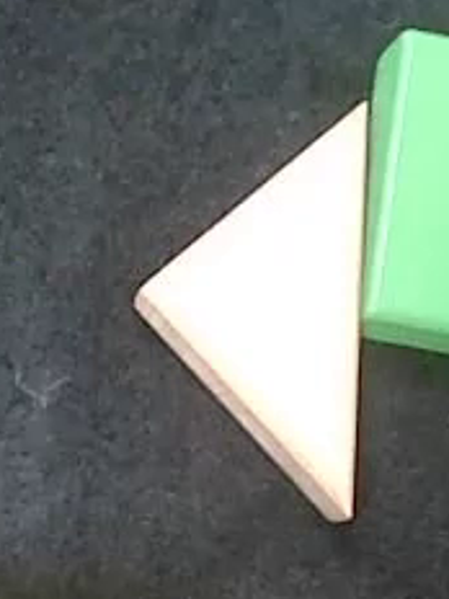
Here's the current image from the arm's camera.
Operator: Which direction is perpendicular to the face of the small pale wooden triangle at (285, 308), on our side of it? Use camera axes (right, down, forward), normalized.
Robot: (0.25, -0.21, -0.95)
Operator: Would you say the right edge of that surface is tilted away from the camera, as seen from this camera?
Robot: yes
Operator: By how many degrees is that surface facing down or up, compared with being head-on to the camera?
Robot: 12 degrees up
